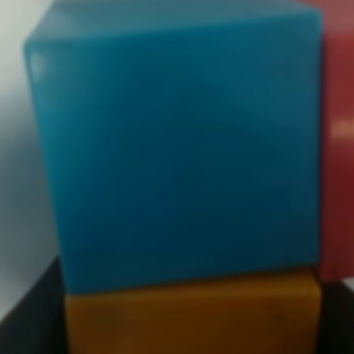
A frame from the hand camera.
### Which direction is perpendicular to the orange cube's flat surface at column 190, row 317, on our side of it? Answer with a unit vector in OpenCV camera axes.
[0.10, 0.41, -0.91]

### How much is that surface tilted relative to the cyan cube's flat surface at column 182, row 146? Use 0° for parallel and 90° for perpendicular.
3 degrees

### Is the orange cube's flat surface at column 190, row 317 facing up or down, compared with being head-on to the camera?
Down

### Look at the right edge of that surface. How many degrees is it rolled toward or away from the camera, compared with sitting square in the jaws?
2 degrees away from the camera

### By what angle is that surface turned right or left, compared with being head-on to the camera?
9 degrees right

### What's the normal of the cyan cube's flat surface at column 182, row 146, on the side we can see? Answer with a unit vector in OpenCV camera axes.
[0.13, 0.44, -0.89]

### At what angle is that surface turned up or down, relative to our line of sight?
23 degrees down

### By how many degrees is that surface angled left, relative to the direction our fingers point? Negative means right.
-4

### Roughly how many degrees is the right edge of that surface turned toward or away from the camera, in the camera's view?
9 degrees away from the camera

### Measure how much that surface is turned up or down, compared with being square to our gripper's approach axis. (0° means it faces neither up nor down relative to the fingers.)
1 degree up

